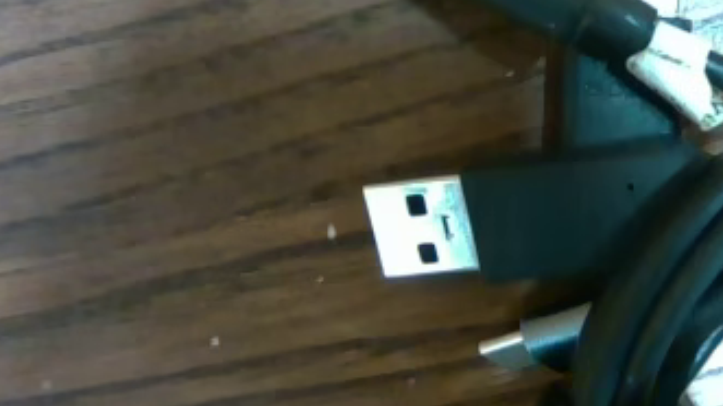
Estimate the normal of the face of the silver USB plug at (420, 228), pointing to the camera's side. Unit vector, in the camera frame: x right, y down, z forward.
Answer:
(-0.27, 0.24, -0.93)
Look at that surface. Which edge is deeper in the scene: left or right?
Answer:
Left
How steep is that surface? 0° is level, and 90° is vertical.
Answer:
7°
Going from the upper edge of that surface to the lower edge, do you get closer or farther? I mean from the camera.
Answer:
Farther
